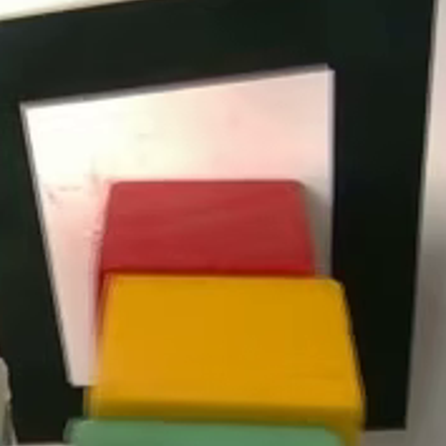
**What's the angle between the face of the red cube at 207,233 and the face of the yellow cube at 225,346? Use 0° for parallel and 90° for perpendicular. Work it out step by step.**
Normal (right, down, forward): x=0.02, y=-0.91, z=-0.42
Other normal: x=0.02, y=-0.88, z=-0.47
Result: 3°

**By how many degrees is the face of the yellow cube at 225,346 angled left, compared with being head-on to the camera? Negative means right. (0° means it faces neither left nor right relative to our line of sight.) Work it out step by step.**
Normal (right, down, forward): x=0.02, y=-0.88, z=-0.47
Result: -4

